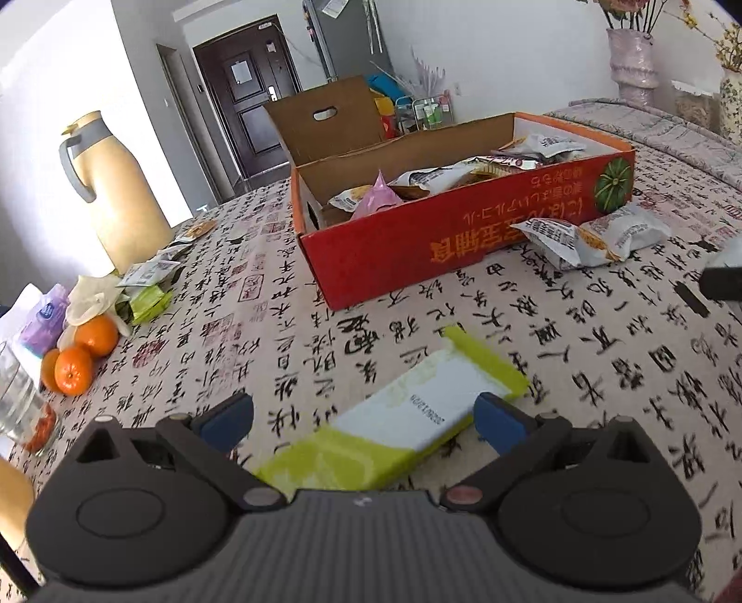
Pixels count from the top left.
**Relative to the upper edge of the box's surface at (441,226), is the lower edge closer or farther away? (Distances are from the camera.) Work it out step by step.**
Normal (right, down, forward): (0.23, 0.59, -0.77)
Result: farther away

